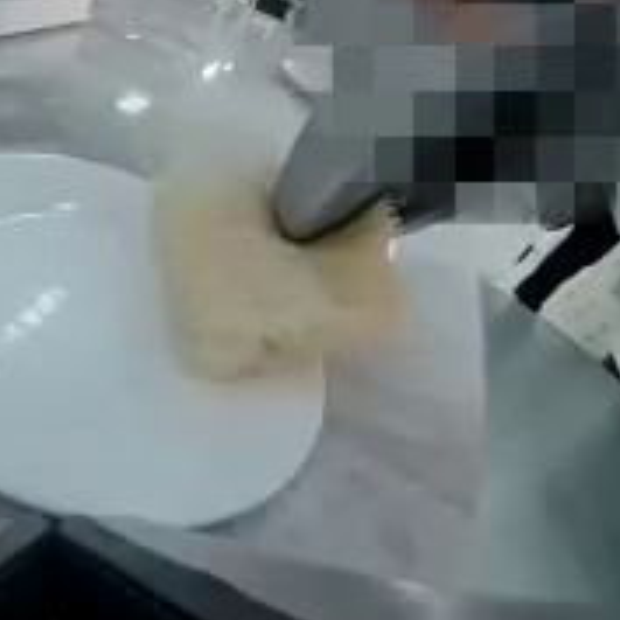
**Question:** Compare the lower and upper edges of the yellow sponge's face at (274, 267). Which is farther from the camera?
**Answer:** upper

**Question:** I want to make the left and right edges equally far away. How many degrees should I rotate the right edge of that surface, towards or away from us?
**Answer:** turn it towards us by 10°

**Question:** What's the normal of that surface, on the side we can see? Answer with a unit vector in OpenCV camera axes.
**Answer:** x=0.23, y=-0.35, z=-0.91

